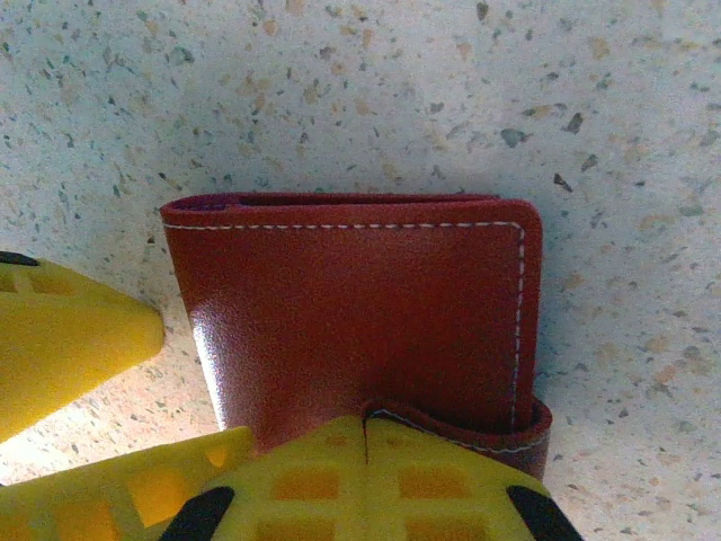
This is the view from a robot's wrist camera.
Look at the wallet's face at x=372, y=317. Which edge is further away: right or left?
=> the left edge
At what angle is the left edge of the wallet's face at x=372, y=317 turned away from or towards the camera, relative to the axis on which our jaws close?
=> 17° away from the camera
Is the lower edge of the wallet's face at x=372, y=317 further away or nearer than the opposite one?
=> further away
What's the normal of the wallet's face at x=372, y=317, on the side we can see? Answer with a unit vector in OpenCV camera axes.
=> [-0.30, 0.39, -0.87]
